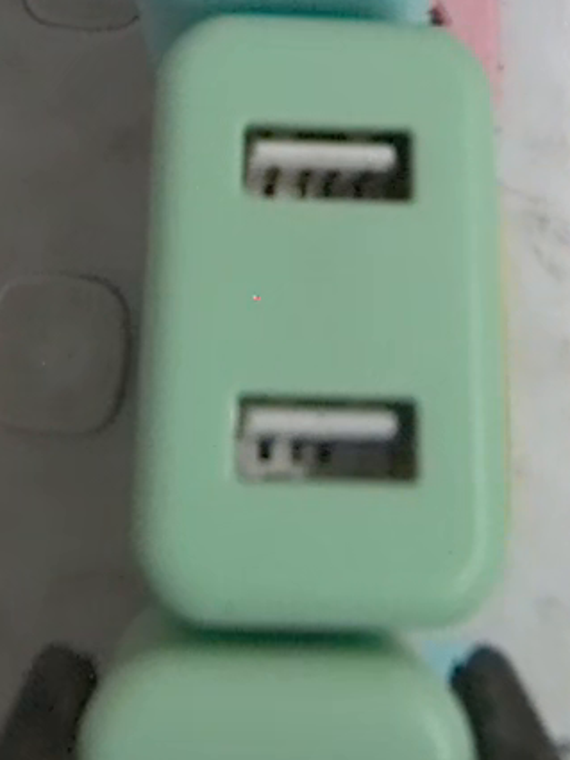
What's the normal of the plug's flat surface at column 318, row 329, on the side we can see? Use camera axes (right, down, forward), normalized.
x=0.02, y=-0.08, z=-1.00

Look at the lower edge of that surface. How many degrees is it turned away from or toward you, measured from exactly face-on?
toward me by 6 degrees

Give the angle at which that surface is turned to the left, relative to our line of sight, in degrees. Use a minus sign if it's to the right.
-3

